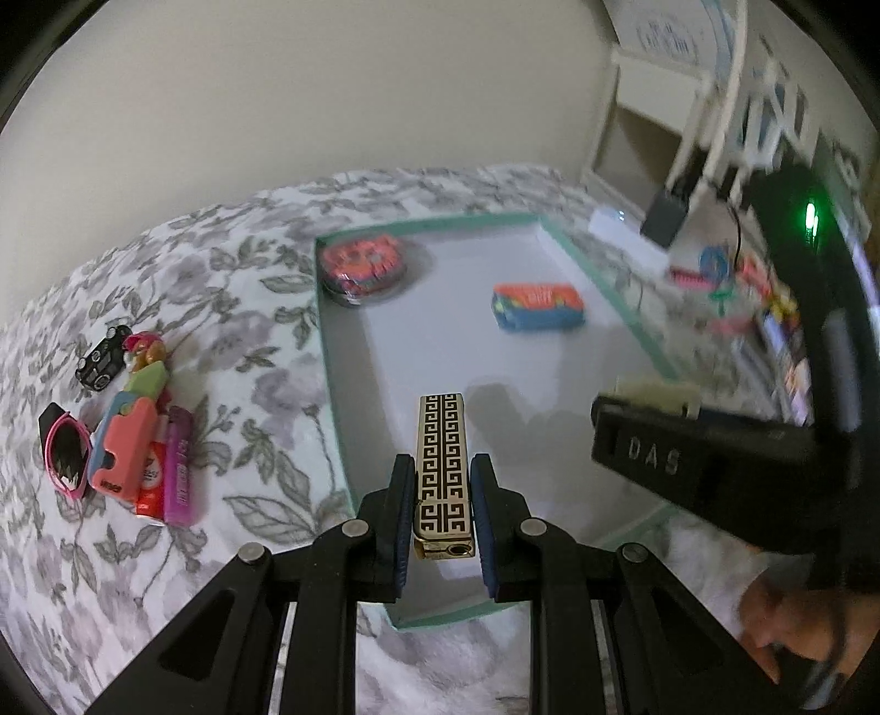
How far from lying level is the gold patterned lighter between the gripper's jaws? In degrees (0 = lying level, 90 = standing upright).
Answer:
18°
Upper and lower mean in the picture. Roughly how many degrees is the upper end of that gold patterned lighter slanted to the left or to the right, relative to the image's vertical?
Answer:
0°
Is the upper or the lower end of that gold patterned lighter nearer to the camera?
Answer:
lower
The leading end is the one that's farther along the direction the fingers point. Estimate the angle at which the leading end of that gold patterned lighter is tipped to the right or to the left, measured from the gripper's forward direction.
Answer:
right by 1°
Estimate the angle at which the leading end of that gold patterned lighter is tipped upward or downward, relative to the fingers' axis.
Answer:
up by 22°
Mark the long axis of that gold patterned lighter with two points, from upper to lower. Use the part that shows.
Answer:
x=443, y=393 and x=444, y=560
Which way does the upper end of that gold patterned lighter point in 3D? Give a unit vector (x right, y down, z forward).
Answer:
[0.00, -0.56, 0.83]
